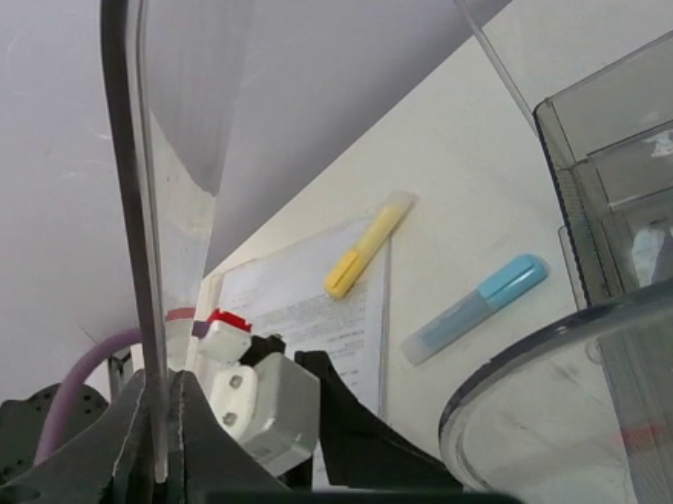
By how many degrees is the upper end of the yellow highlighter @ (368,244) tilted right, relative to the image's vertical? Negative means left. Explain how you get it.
Ends: upper (409,191); lower (329,294)
Result: 38
